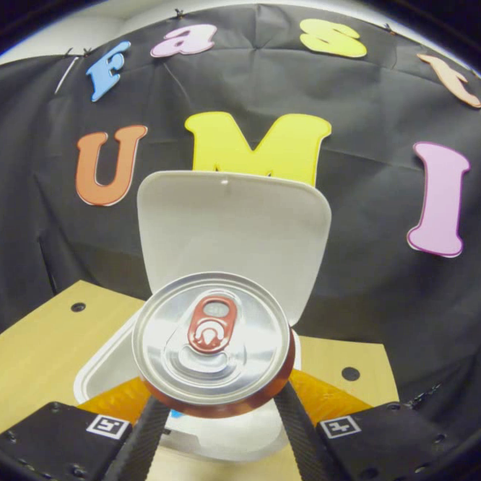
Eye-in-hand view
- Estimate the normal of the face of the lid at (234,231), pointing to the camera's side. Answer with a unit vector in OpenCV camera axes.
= x=-0.13, y=0.38, z=-0.92
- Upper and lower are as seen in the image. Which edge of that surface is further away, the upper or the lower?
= Lower
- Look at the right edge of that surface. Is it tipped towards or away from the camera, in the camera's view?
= Towards
